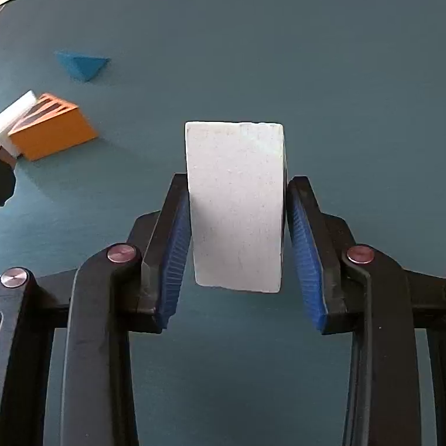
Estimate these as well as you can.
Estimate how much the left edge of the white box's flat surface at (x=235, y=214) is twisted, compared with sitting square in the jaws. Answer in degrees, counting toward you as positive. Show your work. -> Normal (right, down, forward): x=-0.23, y=0.40, z=-0.89
Line between the fingertips: x=1.00, y=0.01, z=-0.04
Result: -11
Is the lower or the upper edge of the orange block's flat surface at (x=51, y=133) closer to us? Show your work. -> Normal (right, down, forward): x=0.25, y=0.85, z=-0.46
Result: upper
